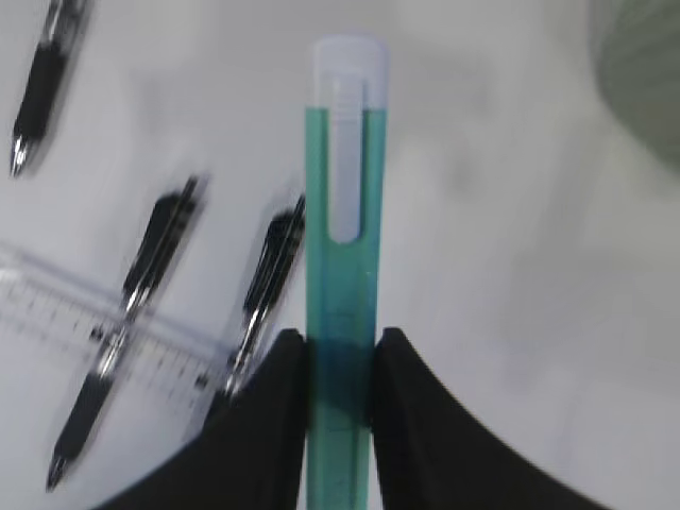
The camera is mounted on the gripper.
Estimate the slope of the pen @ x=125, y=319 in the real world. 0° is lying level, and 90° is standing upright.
1°

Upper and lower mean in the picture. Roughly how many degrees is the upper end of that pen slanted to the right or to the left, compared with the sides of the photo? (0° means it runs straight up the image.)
To the right by 23°

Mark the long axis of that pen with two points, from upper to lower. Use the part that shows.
x=188, y=175 and x=52, y=491

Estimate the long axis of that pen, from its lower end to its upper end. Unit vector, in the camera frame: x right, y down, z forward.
[0.40, -0.91, -0.06]

